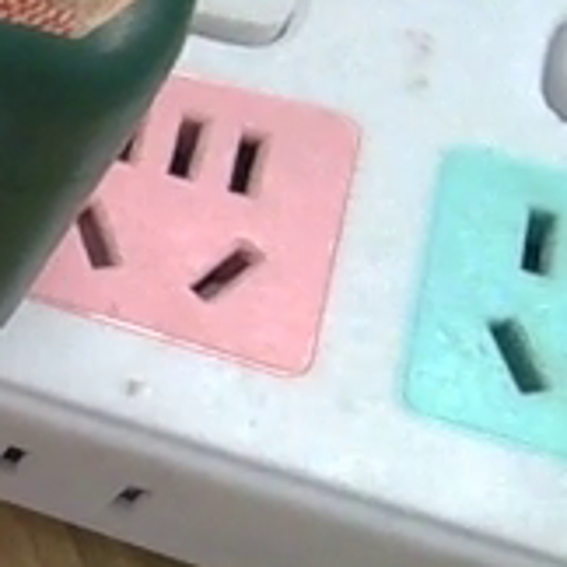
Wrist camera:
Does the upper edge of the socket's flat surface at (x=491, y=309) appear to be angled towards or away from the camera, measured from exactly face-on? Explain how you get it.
Normal (right, down, forward): (0.38, -0.44, -0.82)
Result: away
